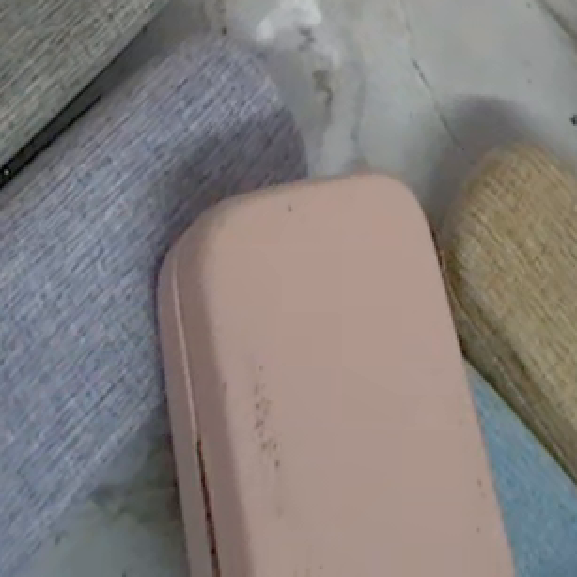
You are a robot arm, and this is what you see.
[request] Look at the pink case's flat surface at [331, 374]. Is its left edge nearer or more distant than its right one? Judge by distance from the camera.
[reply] Nearer
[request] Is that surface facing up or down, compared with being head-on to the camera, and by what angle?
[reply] 13° up
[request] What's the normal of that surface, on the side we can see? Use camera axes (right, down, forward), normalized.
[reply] (0.49, -0.23, -0.84)
